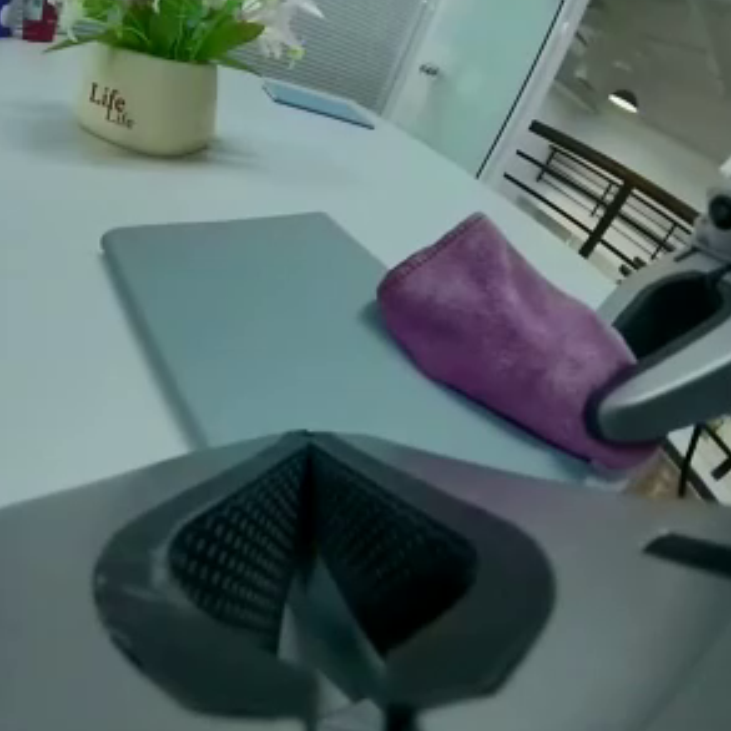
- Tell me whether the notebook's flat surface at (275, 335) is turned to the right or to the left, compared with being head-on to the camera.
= right
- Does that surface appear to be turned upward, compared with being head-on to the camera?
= yes
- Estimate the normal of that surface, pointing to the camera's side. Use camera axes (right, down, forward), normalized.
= x=0.42, y=-0.63, z=-0.66
